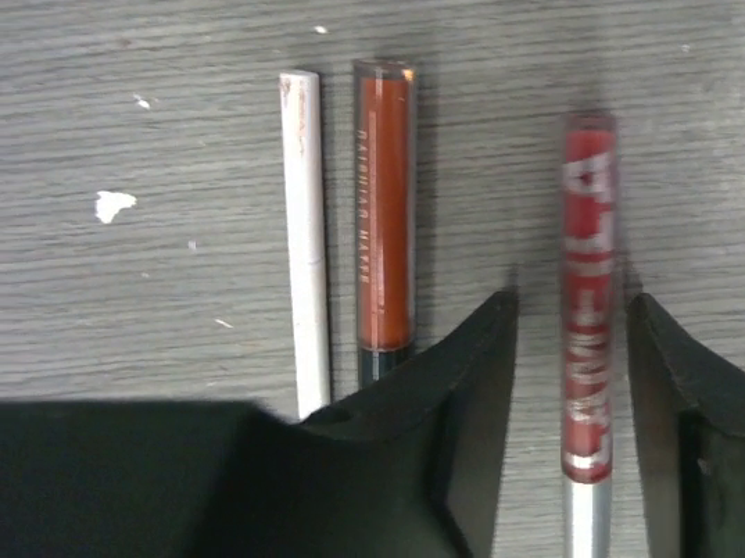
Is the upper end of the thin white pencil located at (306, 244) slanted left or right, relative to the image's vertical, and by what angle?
3° left.

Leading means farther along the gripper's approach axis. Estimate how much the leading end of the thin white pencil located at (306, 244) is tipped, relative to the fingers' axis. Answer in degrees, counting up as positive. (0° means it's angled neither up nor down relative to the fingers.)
61

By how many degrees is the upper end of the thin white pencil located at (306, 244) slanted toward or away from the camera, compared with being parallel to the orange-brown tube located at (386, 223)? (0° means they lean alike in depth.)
5° toward the camera.

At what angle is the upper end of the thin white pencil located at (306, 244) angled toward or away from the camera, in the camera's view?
25° toward the camera.

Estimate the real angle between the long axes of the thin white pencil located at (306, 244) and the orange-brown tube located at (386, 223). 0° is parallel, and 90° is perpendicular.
5°.

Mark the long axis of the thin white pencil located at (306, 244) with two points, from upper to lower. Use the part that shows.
(298, 72) and (315, 416)

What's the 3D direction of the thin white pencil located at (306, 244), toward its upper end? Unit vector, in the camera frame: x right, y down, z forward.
[-0.01, -0.90, -0.44]

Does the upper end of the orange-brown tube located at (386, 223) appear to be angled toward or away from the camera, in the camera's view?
Toward the camera.

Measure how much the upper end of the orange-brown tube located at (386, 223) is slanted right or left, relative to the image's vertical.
1° left.

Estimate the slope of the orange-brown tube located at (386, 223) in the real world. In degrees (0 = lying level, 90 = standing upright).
3°.

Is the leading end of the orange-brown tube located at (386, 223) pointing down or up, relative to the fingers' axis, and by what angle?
57° up.

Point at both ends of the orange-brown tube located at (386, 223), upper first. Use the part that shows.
(385, 60) and (388, 384)

